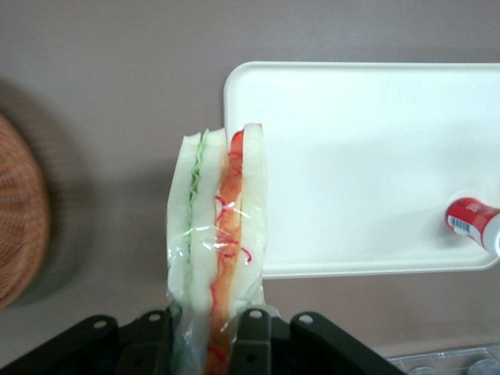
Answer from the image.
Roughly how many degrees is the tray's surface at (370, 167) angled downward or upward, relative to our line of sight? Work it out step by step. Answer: Normal (right, down, forward): (0.05, 0.22, -0.98)
Result: 10° down
